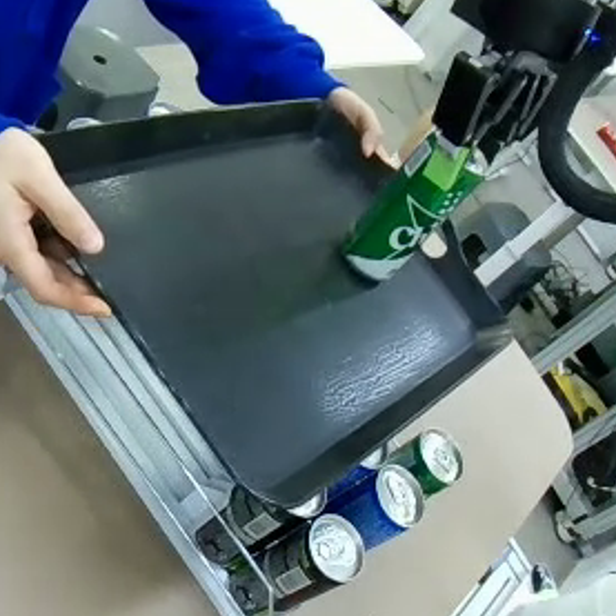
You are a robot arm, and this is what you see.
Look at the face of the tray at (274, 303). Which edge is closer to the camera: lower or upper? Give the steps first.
Normal (right, down, forward): [0.59, -0.52, -0.62]
Result: The lower edge.
